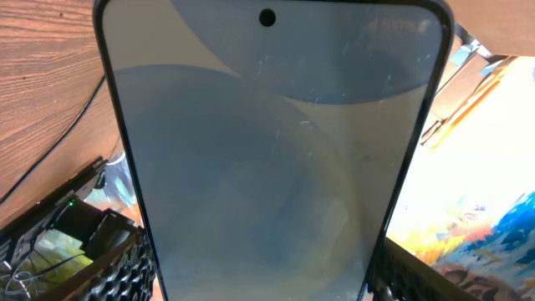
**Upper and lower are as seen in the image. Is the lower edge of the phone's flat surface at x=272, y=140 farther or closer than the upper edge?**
farther

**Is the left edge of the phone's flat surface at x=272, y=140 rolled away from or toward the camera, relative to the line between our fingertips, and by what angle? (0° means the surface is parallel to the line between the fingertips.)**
away from the camera by 2 degrees

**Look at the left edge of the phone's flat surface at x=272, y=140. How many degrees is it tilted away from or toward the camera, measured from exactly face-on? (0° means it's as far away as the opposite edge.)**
away from the camera by 2 degrees

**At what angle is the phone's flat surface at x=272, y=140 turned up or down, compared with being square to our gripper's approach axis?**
down by 1 degree

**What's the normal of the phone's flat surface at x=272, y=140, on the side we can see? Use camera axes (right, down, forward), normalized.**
(-0.05, 0.45, -0.89)

